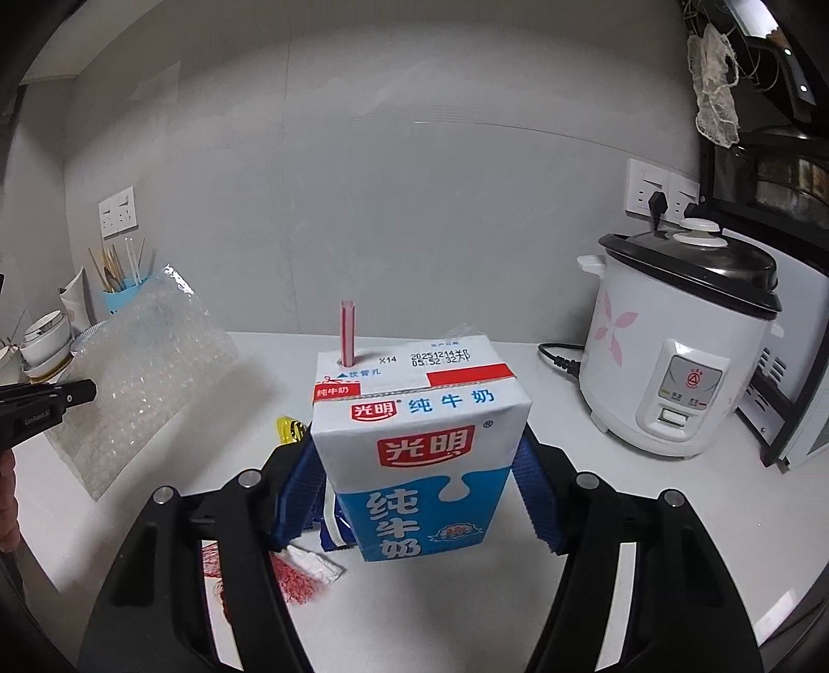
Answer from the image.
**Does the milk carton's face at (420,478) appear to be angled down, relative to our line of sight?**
Yes.

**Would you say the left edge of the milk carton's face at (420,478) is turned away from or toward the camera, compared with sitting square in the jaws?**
Toward the camera.

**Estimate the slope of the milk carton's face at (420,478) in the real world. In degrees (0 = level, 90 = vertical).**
88°.

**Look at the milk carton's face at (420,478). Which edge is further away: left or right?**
The right edge.

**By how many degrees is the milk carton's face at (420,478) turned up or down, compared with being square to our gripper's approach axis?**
Down by 16°.

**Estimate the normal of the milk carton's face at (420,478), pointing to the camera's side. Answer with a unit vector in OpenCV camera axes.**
[0.18, 0.50, -0.85]

